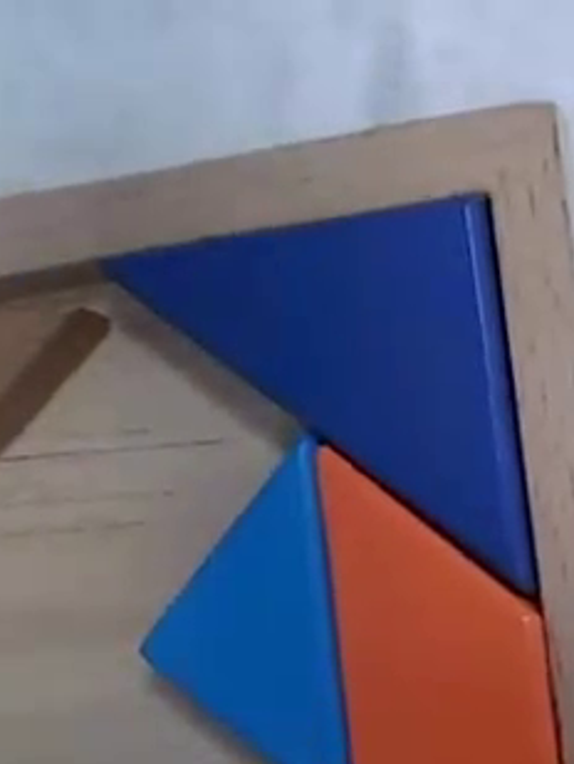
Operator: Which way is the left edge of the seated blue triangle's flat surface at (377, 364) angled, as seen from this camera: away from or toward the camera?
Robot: Away
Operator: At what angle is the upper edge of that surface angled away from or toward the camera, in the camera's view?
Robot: Away by 12°
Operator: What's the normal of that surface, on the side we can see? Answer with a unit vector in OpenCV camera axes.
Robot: [-0.45, -0.18, -0.88]
